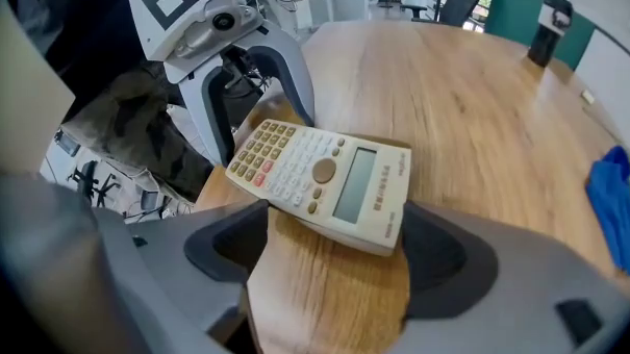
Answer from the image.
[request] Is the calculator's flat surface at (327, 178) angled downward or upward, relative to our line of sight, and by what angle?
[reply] 22° up
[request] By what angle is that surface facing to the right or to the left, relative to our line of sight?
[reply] 11° left
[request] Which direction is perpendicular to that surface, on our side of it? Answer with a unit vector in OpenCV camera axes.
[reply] [-0.25, -0.37, -0.89]
